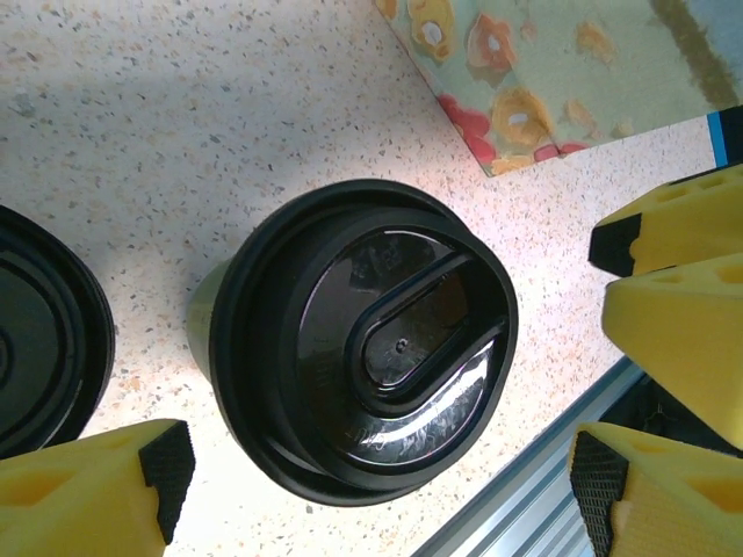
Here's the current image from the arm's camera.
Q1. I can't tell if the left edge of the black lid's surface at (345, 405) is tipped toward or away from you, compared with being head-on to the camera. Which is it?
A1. Toward me.

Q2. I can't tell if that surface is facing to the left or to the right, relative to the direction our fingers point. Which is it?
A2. To the right.

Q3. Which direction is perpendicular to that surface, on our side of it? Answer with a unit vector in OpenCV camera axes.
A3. [0.53, -0.06, -0.84]

